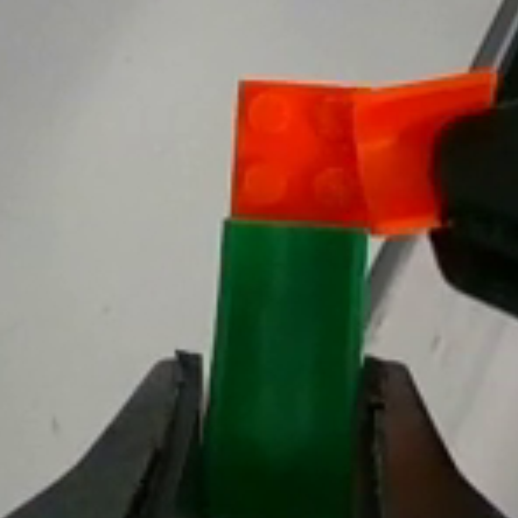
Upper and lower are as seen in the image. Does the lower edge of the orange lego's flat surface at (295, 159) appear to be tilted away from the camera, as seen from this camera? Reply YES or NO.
NO
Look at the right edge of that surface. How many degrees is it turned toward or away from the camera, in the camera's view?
toward by 13 degrees
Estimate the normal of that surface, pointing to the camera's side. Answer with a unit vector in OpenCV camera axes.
[-0.24, -0.22, -0.95]
